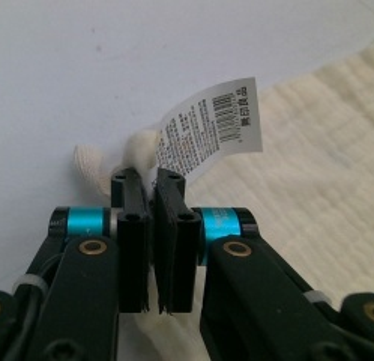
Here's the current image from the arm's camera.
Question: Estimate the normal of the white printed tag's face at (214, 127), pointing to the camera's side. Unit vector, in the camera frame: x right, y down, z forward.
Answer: (0.33, 0.01, -0.94)

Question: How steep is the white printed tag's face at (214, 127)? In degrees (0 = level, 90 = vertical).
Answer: 26°

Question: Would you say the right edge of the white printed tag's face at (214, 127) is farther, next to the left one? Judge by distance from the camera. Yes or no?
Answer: yes

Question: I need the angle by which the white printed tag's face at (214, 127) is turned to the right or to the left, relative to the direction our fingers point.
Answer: 7° to the right

